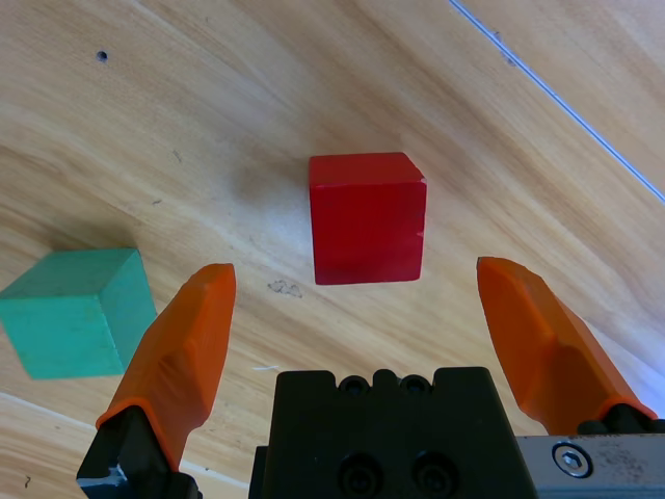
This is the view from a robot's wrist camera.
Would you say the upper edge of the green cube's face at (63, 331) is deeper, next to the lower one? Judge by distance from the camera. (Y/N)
N
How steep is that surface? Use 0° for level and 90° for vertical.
2°
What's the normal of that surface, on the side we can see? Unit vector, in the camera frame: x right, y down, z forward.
(0.06, 0.42, -0.91)
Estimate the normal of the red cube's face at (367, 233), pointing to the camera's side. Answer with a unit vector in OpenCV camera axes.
(0.06, 0.44, -0.90)
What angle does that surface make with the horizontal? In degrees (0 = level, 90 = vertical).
1°
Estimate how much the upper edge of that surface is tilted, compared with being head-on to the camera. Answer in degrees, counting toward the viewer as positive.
24
